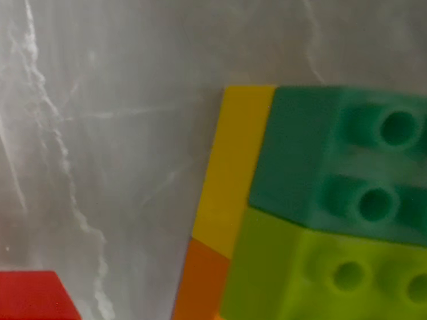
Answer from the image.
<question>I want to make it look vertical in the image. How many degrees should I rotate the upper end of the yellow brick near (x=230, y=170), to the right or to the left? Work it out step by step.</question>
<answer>Ends: upper (x=251, y=84); lower (x=210, y=253)
Result: turn it 14° left</answer>
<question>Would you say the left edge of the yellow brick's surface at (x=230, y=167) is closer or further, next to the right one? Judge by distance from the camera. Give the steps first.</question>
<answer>Normal (right, down, forward): x=-0.81, y=-0.13, z=-0.57
Result: further</answer>
